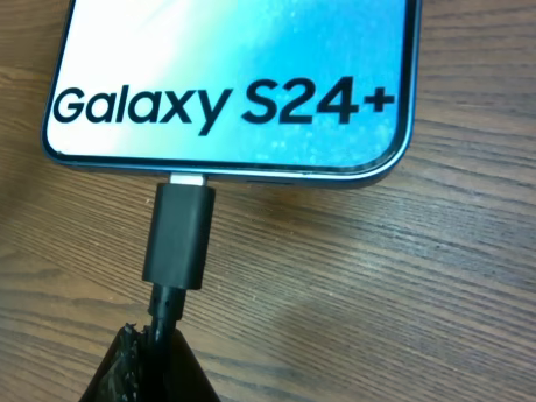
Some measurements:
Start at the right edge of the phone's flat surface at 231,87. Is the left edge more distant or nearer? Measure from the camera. more distant
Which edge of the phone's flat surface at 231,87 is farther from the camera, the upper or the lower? upper
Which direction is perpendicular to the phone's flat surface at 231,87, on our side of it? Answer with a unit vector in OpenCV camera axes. (-0.10, -0.20, -0.97)
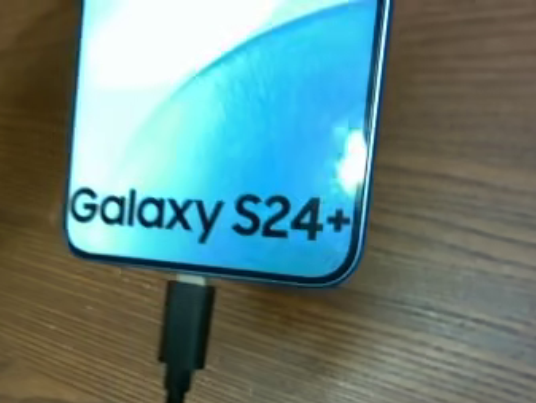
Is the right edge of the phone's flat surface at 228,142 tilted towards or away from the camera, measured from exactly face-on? towards
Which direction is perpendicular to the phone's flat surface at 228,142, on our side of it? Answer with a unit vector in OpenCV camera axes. (-0.23, -0.13, -0.96)
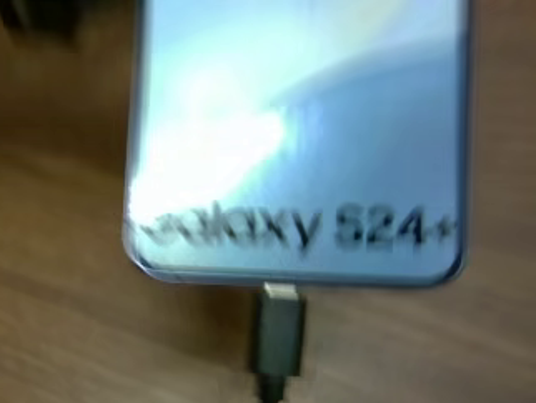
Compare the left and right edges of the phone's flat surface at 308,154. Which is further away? right
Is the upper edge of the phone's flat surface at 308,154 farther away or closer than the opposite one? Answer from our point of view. farther away
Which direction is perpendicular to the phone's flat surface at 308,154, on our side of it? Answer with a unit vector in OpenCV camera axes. (0.24, -0.26, -0.94)
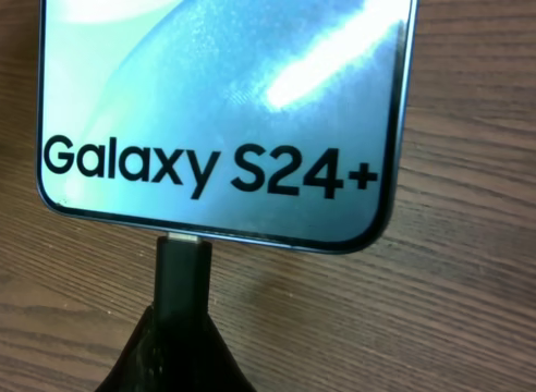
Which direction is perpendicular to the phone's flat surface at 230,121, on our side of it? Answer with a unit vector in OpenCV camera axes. (-0.07, 0.08, -0.99)
